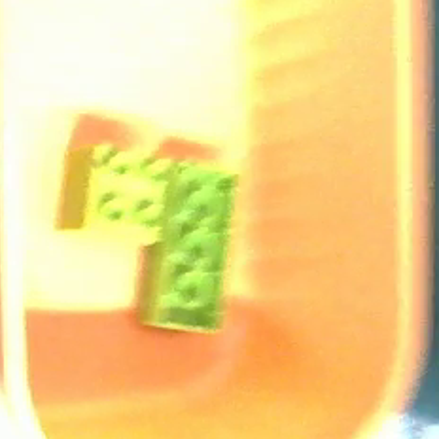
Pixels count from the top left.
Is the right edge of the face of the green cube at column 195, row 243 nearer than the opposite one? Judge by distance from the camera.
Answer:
no
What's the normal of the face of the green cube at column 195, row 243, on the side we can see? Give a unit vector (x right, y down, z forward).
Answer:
[0.73, 0.02, -0.68]
